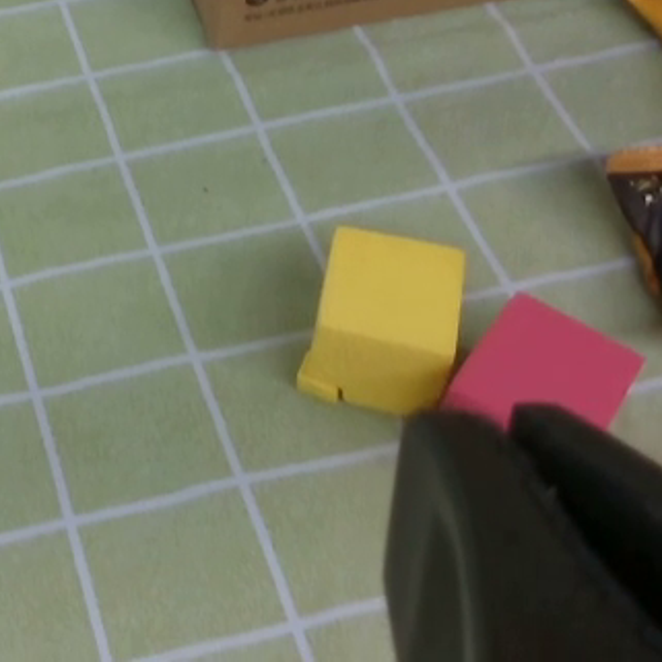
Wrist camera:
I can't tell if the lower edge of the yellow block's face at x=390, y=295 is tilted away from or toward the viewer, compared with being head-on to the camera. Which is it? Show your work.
Normal (right, down, forward): (0.11, -0.49, -0.86)
Result: toward
